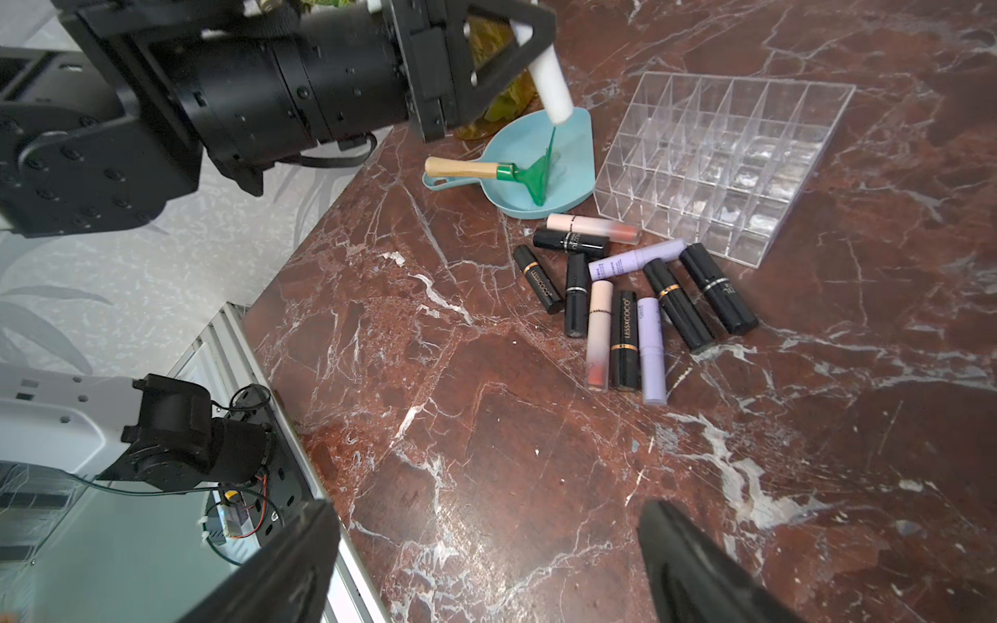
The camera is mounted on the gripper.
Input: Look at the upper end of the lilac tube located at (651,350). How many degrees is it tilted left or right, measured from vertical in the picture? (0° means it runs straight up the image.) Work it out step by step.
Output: Ends: upper (647,297); lower (656,405)
Result: Left by 5°.
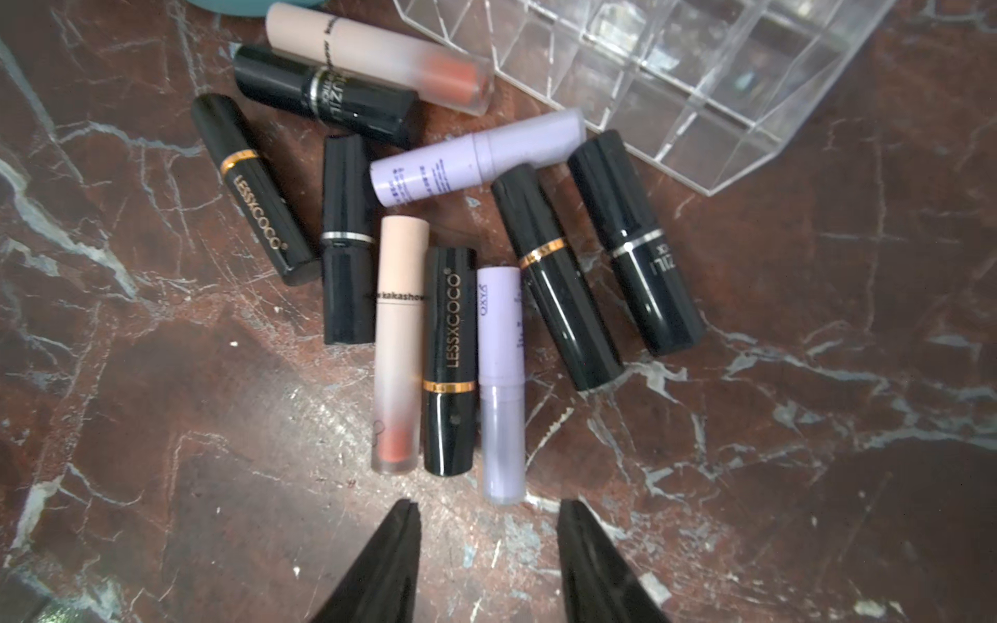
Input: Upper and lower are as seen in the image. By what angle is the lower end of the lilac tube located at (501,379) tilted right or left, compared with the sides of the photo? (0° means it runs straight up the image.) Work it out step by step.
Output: Ends: lower (507,504); upper (494,266)
Result: Right by 3°.
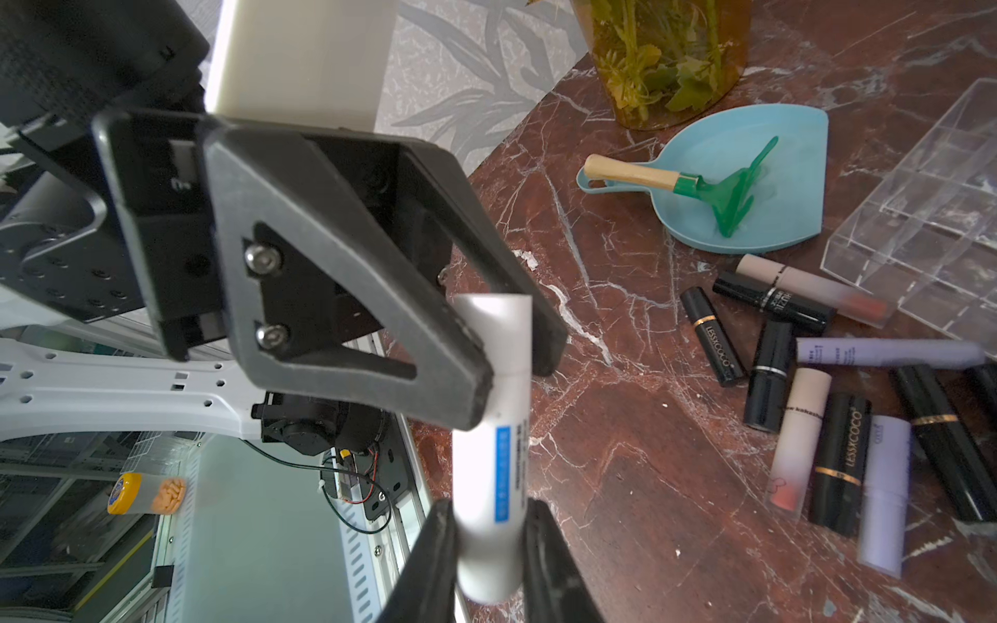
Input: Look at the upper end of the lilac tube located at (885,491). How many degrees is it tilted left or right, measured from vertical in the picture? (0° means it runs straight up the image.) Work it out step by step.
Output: Ends: upper (888,415); lower (882,572)
Result: Right by 2°.
